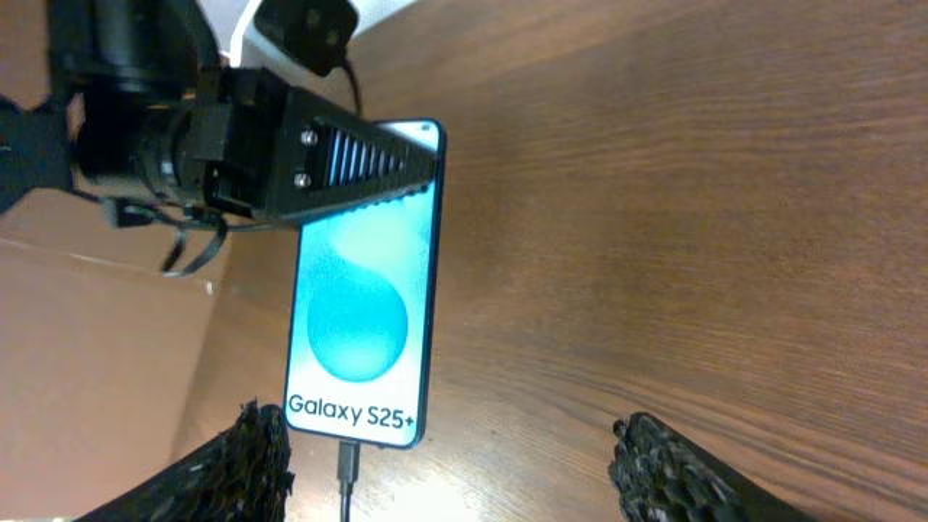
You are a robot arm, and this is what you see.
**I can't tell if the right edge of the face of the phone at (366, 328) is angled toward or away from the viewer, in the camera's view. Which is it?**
Toward.

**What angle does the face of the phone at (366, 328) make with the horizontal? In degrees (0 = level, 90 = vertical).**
32 degrees.

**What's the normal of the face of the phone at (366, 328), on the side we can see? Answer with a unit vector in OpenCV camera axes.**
x=-0.26, y=-0.08, z=-0.96

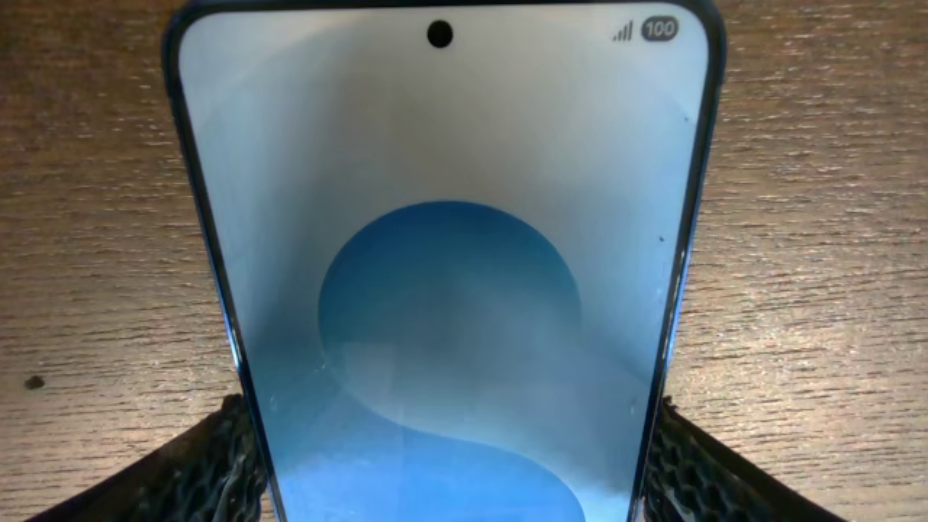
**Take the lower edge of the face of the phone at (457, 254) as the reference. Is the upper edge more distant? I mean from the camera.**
No.

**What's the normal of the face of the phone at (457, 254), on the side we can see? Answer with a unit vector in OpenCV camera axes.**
x=0.00, y=0.38, z=-0.92

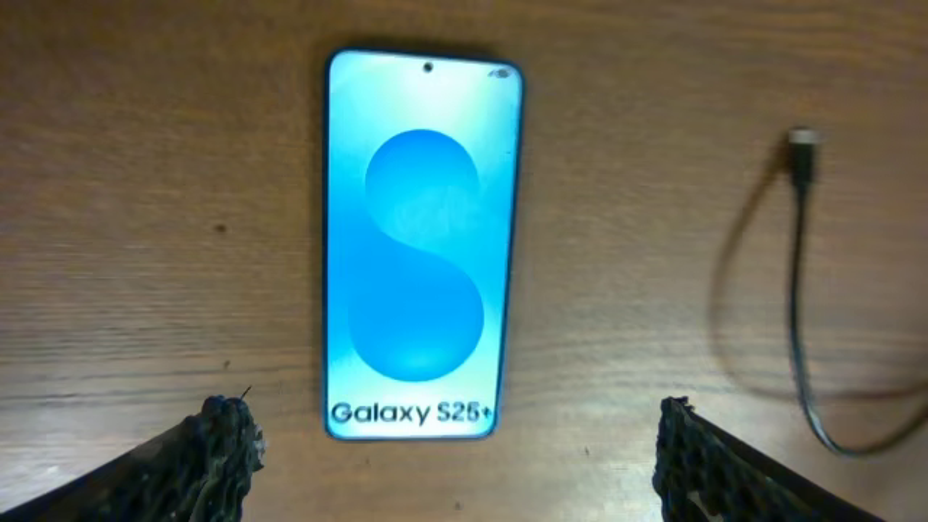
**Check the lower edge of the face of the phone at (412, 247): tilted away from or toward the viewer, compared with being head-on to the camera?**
Away.

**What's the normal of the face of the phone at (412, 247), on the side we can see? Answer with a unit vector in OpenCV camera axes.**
x=0.13, y=0.19, z=-0.97

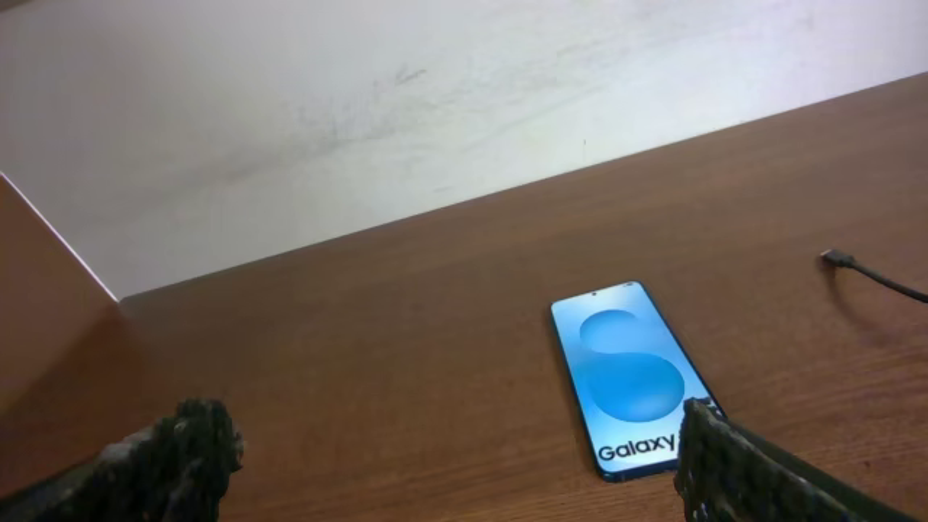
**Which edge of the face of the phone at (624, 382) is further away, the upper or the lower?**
Upper.

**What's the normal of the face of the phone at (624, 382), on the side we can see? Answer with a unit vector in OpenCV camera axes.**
x=-0.29, y=-0.82, z=-0.49

